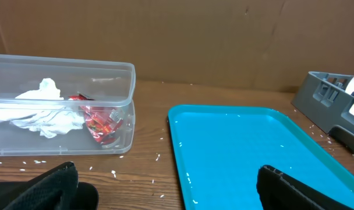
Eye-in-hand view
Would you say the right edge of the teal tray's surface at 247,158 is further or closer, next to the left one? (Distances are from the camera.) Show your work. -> Normal (right, down, forward): [0.13, -0.86, -0.49]
Result: Further.
